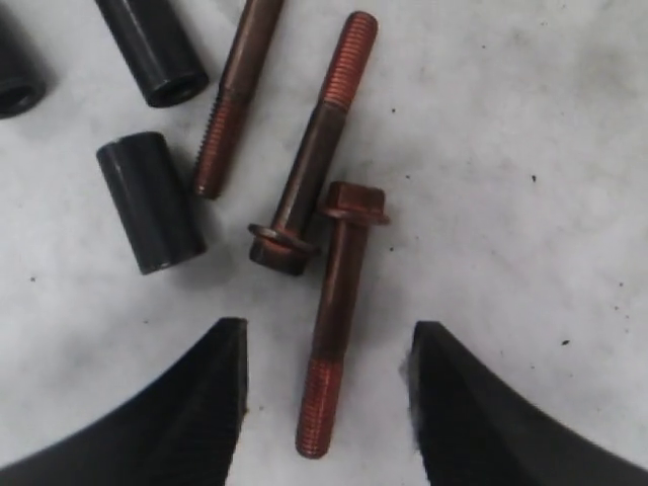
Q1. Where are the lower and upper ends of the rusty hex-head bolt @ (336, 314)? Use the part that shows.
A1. (310, 458) and (359, 185)

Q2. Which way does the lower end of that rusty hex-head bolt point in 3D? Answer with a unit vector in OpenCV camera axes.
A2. [-0.17, 0.98, 0.11]

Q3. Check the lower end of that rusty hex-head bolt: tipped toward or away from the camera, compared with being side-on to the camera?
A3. away from the camera

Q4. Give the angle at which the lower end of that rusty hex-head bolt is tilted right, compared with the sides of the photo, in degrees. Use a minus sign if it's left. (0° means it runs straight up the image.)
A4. -10

